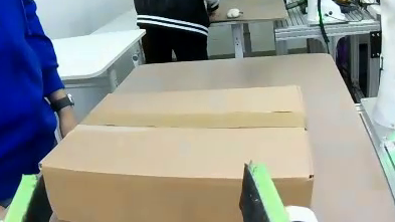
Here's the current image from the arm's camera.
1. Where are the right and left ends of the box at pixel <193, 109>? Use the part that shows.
<304, 105> and <82, 110>
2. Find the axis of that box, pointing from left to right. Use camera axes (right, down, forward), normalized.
x=0.98, y=-0.02, z=-0.21
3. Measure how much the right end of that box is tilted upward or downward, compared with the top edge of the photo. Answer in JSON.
{"direction": "up", "degrees": 1}
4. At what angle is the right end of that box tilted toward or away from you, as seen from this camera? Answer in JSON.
{"direction": "toward", "degrees": 14}
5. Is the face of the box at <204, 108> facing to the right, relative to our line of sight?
No
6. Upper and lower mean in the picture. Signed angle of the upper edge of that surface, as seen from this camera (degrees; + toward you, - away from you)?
-65
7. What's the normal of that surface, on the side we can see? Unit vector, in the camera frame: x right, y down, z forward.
x=-0.11, y=-0.90, z=-0.42
